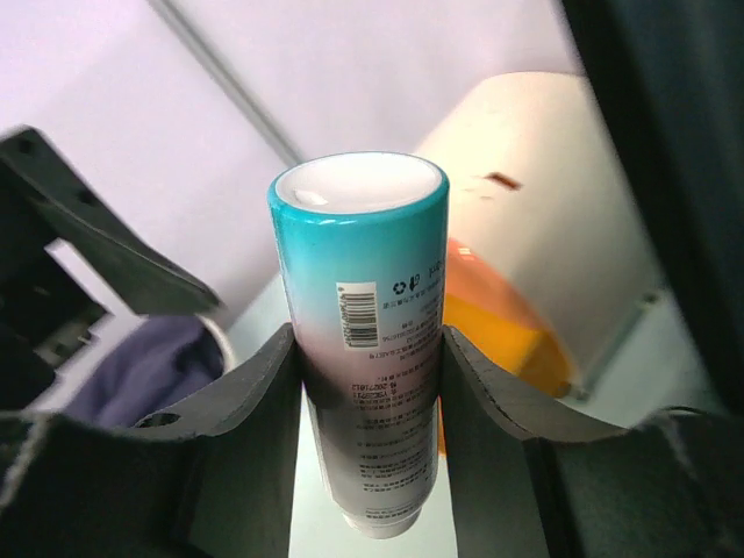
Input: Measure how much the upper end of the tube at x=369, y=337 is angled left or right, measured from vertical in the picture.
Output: Left by 5°.
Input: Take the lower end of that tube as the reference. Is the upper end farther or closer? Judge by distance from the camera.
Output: Closer.
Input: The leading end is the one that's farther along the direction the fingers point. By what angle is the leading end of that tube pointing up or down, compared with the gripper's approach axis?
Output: Up by 71°.
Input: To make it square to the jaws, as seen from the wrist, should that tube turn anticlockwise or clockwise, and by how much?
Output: Turn it clockwise by 3°.
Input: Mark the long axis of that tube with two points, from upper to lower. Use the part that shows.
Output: x=354, y=152 and x=385, y=538
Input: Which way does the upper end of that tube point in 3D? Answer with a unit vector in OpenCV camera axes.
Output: (-0.06, -0.85, -0.52)
